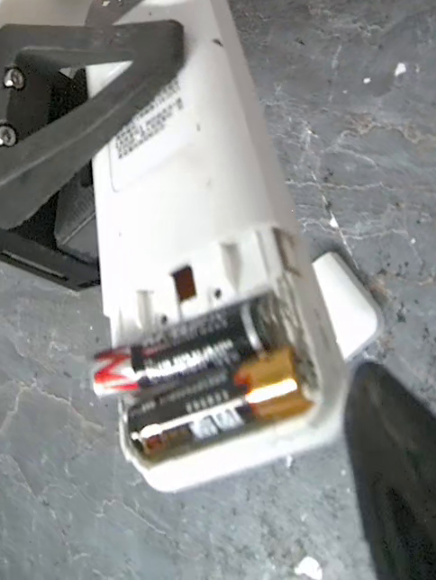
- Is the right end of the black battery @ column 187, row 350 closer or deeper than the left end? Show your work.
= Ends: right column 283, row 316; left column 92, row 384
Axis, left to right (right, down, forward): [0.89, -0.33, -0.32]
Result: Closer.
